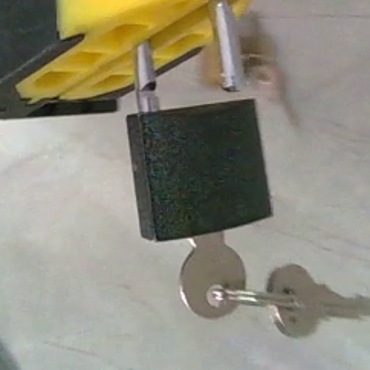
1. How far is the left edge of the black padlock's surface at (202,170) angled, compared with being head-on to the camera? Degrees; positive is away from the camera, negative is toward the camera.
-19
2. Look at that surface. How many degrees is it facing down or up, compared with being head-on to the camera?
down by 4°
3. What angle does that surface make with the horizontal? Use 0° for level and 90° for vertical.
60°
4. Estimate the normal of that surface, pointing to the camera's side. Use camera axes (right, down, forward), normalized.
[0.29, 0.08, -0.95]
